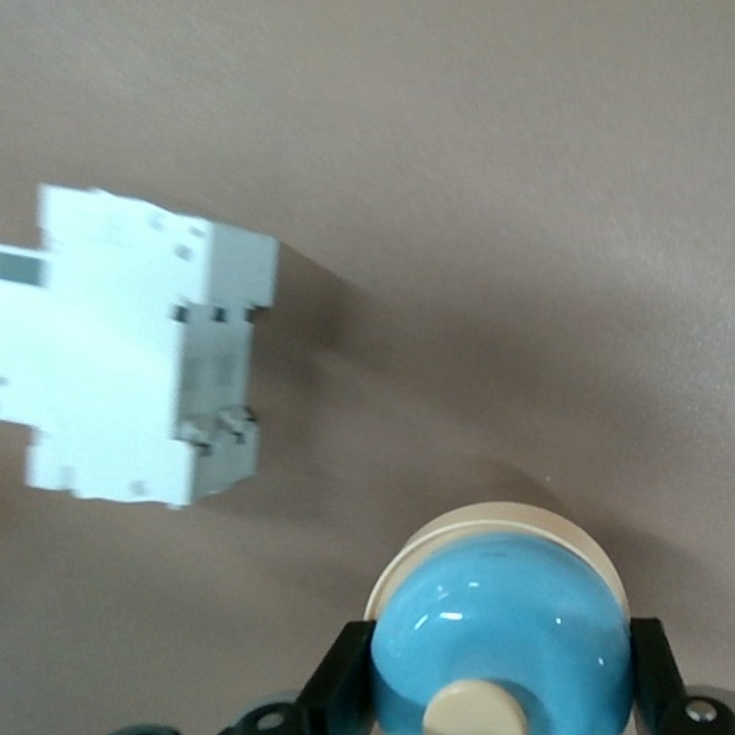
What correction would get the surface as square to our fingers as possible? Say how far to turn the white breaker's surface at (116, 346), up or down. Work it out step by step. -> Normal (right, down, forward): [-0.30, 0.08, -0.95]
Fingers: [0.25, -0.05, 0.97]
Result: Turn it up by 1°
